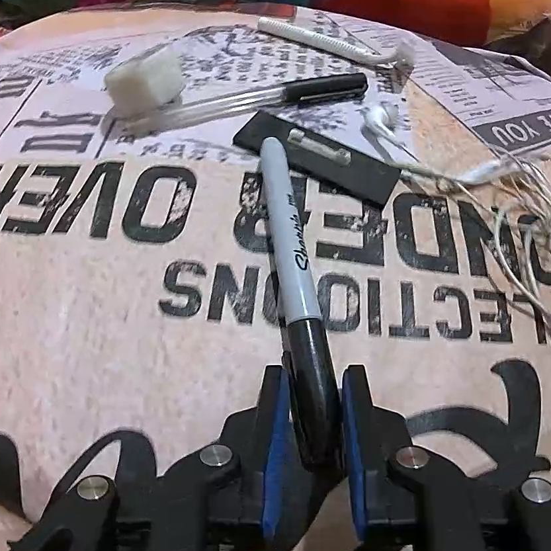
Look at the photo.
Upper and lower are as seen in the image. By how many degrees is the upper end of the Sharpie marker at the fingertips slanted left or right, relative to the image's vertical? left by 10 degrees
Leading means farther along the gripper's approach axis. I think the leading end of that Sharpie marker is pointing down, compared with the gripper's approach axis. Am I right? no
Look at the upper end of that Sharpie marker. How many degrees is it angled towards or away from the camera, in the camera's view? away by 30 degrees
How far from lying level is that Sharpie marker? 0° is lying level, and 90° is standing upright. 1 degree
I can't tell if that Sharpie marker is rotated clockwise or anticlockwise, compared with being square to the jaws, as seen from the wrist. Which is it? anticlockwise
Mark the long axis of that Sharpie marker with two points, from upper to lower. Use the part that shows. (269, 137) and (329, 467)
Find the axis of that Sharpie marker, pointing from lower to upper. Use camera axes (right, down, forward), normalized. x=-0.13, y=-0.86, z=0.49
